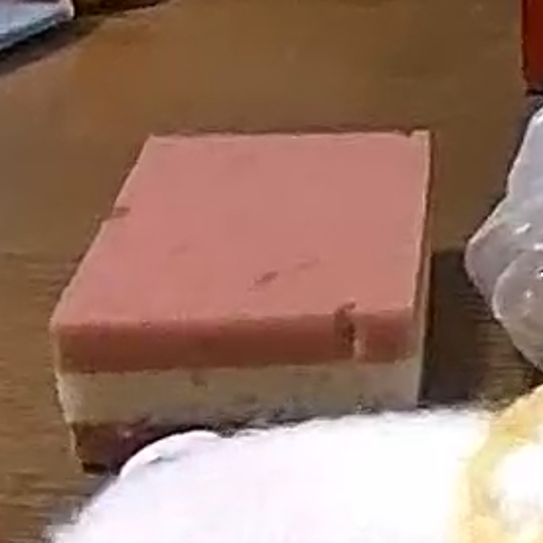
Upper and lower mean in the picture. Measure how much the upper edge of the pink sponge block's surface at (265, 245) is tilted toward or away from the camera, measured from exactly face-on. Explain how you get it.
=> Normal (right, down, forward): x=-0.08, y=-0.90, z=-0.42
Result: Away by 66°.
